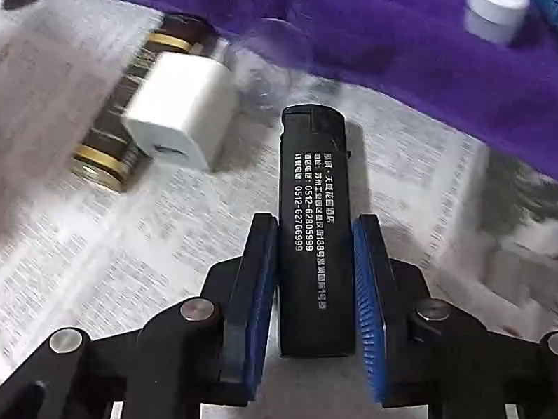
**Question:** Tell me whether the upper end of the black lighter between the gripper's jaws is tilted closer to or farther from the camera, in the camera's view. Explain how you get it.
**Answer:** Ends: upper (x=310, y=104); lower (x=318, y=358)
Axis, lower to upper (right, down, forward): (0.01, -0.93, 0.38)
Result: Farther

